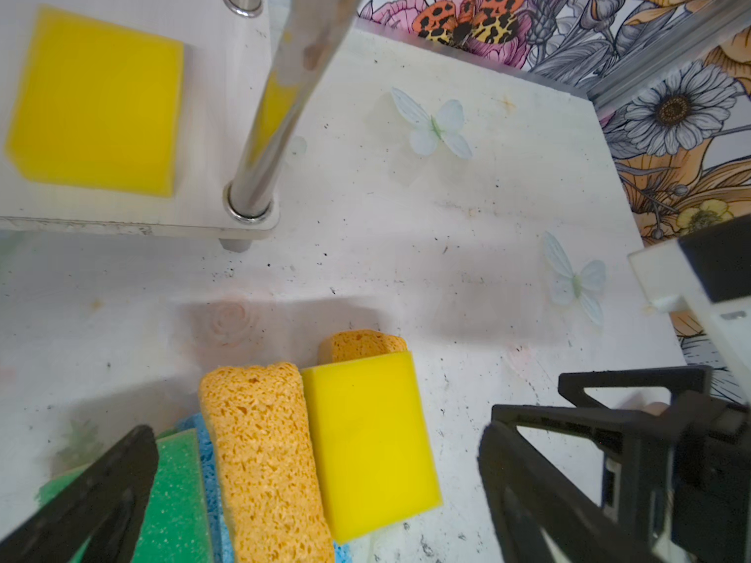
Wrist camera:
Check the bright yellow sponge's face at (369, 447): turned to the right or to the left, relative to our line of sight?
right

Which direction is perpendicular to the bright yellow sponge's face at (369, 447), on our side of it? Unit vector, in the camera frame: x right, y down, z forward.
[0.48, -0.24, -0.84]

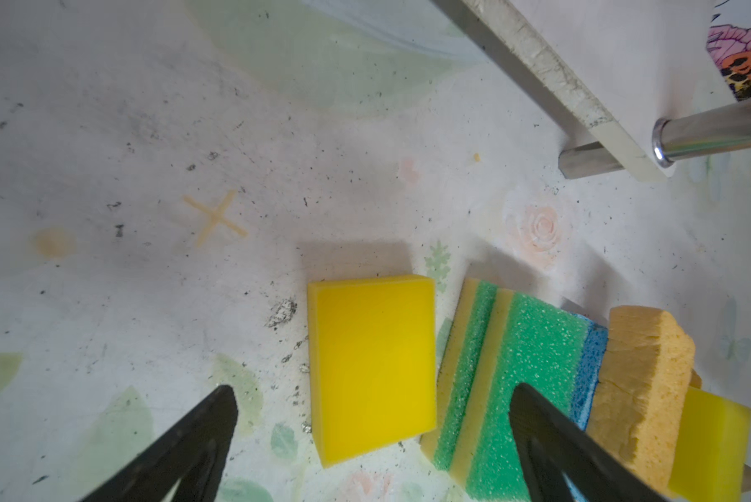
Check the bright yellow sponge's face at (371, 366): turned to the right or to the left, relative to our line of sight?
right

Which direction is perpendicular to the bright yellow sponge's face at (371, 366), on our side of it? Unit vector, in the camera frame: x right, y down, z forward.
[0.40, 0.03, -0.92]

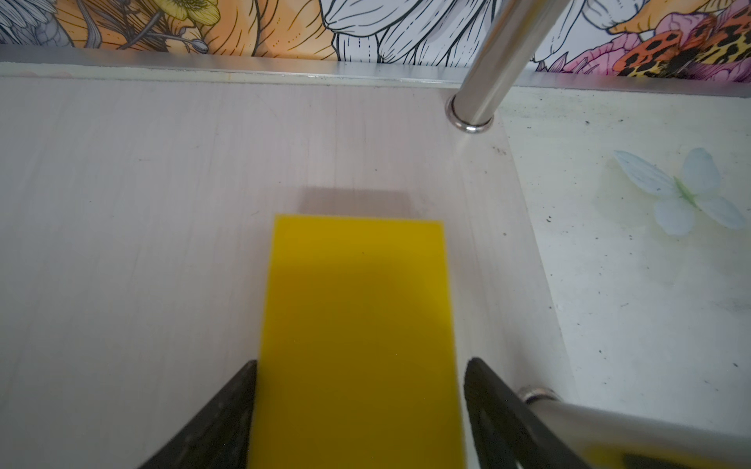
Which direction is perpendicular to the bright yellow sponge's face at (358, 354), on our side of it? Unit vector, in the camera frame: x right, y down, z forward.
[0.11, -0.33, -0.94]

